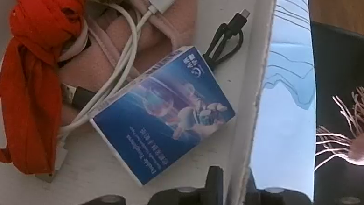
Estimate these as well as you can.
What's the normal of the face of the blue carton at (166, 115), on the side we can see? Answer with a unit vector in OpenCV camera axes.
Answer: [0.25, 0.00, -0.97]
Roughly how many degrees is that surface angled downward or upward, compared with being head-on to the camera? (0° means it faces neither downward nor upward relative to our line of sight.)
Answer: down by 2 degrees
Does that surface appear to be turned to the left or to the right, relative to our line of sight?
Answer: right
